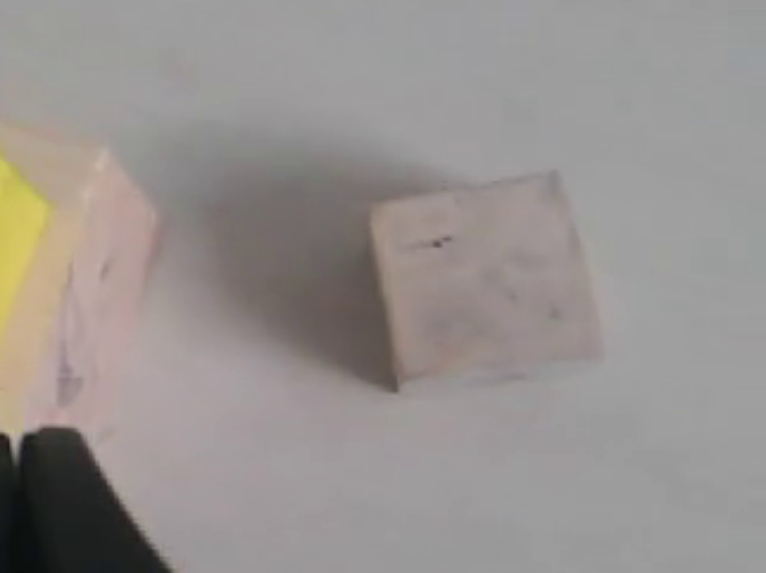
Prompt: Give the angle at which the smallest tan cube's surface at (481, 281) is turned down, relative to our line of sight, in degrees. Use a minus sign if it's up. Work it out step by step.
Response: Normal (right, down, forward): (-0.01, -0.16, -0.99)
Result: -10

